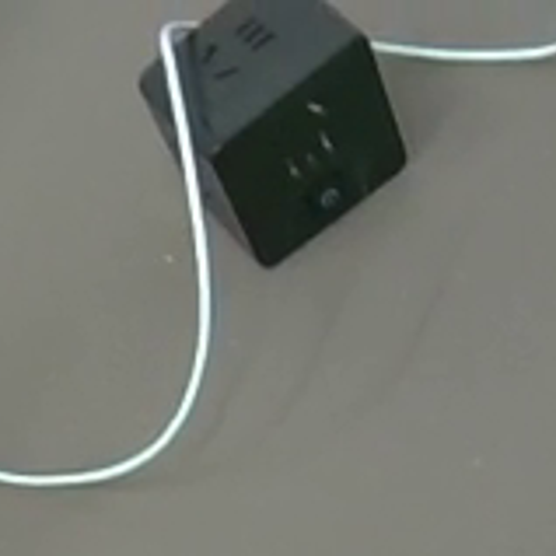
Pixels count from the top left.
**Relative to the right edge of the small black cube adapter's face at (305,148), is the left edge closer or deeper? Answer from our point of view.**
Closer

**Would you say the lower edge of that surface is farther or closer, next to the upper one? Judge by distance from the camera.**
Farther

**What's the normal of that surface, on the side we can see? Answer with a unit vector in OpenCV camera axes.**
(0.46, 0.53, -0.72)

